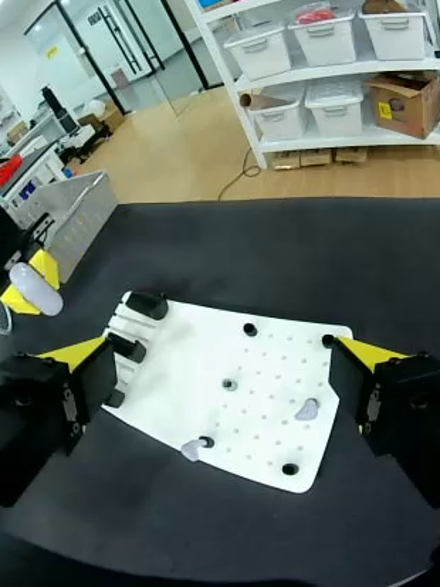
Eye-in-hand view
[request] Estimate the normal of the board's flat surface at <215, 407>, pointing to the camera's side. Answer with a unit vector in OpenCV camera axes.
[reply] [-0.39, -0.52, -0.76]
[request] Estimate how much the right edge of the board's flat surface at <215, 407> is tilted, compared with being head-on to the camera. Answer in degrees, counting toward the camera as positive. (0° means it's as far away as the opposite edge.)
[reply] 24
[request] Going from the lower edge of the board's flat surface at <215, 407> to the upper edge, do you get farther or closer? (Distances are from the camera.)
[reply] Farther.
